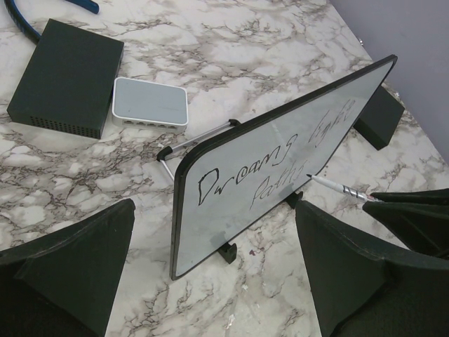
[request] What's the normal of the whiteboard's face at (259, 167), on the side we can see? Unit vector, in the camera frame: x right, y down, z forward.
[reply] [0.64, 0.65, -0.41]
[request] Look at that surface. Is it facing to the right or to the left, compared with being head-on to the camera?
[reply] Right.
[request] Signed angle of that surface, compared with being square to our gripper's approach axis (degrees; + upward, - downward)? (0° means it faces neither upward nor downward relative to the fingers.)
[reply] -9
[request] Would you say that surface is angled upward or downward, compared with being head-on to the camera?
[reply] Down.
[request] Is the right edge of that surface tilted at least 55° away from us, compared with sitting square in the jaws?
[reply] Nope.
